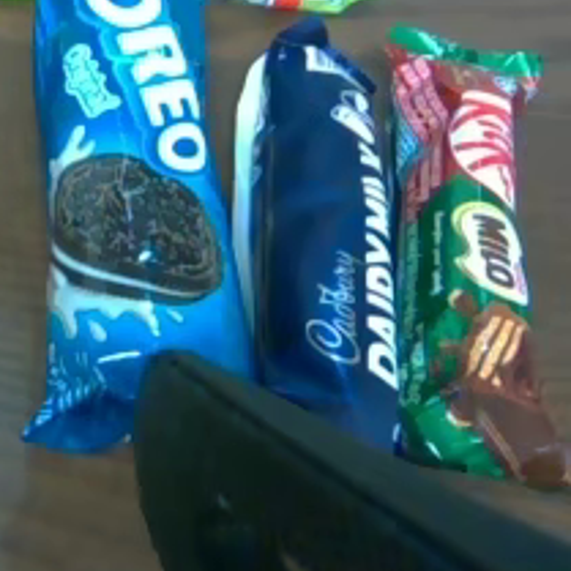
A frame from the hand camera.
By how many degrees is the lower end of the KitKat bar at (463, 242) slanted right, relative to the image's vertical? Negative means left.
2
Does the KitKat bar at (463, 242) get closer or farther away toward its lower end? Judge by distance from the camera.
closer
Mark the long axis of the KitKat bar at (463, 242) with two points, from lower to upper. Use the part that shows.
(471, 473) and (458, 24)
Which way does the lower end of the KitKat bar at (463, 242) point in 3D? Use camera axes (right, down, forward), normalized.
x=-0.12, y=0.82, z=-0.56
